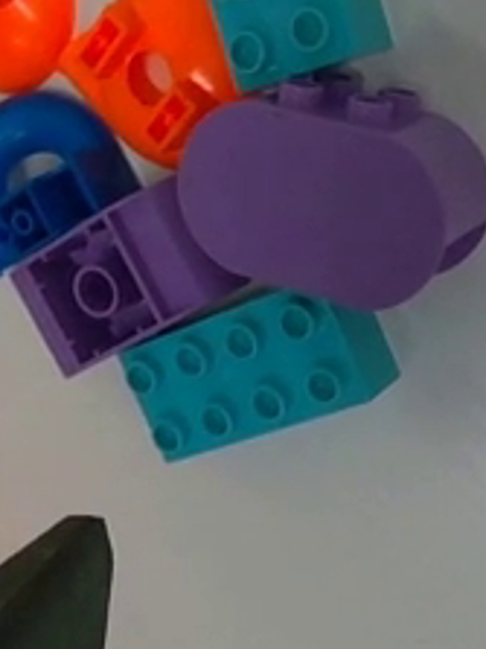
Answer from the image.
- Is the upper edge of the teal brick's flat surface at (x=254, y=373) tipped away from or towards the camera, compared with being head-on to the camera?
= towards
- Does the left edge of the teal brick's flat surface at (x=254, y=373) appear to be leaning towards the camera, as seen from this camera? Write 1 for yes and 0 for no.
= 0
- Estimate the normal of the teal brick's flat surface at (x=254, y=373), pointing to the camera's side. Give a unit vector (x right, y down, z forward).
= x=-0.49, y=0.28, z=-0.83
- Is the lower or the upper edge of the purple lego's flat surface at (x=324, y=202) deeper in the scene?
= lower
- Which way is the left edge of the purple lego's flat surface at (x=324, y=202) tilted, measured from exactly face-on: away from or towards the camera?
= away
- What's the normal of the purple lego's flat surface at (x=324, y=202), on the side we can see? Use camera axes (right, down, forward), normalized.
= x=-0.49, y=0.28, z=-0.83
